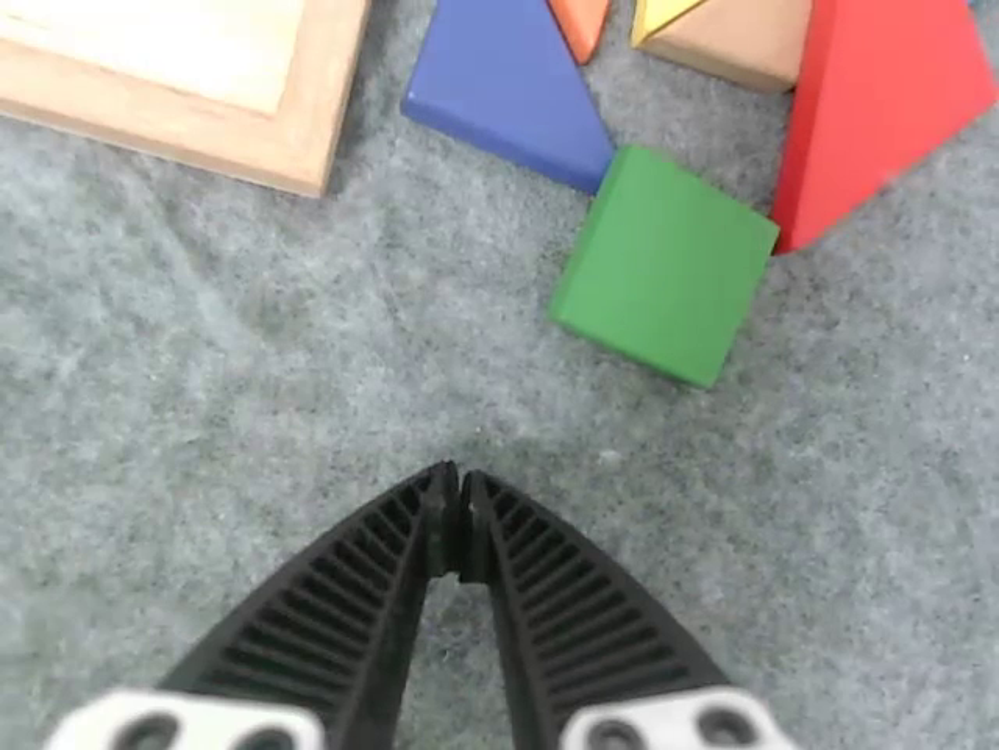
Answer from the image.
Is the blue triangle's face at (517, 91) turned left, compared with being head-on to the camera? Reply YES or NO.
NO
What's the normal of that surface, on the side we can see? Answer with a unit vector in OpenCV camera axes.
x=0.20, y=-0.02, z=-0.98
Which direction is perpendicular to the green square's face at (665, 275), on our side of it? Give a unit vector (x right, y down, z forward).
x=0.18, y=0.03, z=-0.98
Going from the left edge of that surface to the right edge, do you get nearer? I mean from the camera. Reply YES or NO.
NO
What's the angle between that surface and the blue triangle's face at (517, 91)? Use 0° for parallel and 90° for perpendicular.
3°.
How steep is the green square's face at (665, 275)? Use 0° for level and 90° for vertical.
4°.
